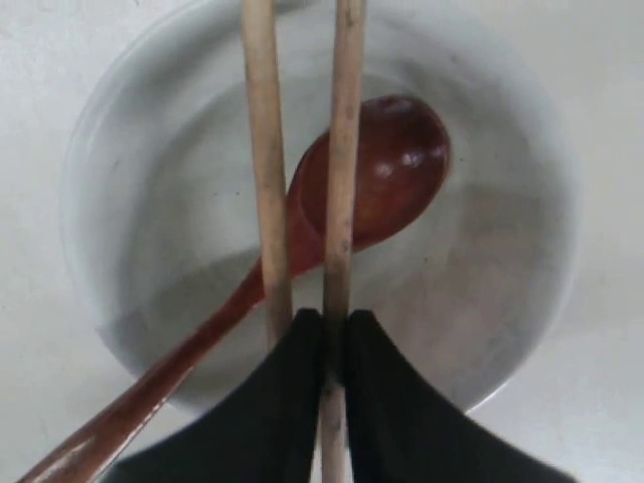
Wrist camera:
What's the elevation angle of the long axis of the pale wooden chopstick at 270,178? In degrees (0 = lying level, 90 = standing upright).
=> 2°
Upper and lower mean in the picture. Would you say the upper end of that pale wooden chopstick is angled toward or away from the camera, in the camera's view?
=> Toward
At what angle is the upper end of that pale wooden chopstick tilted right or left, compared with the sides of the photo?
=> Left by 5°
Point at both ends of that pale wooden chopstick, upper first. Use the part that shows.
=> 256,0 and 283,343
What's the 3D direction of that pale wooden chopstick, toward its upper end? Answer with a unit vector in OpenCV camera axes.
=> x=-0.04, y=-0.93, z=-0.37
